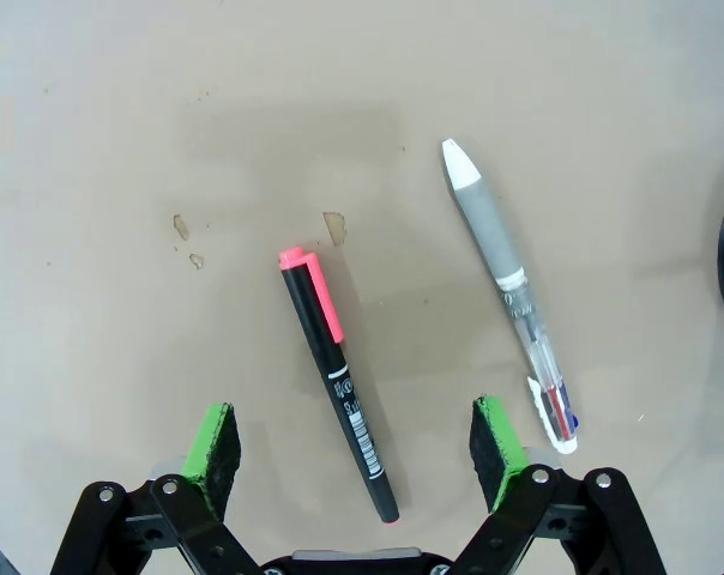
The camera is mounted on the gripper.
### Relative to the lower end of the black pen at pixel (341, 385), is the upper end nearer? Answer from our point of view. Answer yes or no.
yes

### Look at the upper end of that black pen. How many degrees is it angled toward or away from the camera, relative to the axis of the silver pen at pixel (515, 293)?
toward the camera by 1 deg

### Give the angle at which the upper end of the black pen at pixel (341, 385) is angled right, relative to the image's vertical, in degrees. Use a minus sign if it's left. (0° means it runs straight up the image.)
-20

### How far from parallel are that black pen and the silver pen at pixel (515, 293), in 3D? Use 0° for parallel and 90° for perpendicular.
11 deg

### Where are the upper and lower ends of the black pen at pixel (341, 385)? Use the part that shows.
(293, 248) and (391, 522)

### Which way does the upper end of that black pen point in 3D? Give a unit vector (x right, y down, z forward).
(-0.29, -0.93, -0.24)

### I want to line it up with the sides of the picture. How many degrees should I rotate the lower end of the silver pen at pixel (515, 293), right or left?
turn it left by 22 deg

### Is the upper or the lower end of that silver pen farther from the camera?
the lower end

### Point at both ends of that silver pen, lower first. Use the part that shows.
(569, 453) and (446, 140)

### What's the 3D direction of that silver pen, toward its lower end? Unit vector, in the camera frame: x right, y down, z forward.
(0.46, 0.85, 0.25)

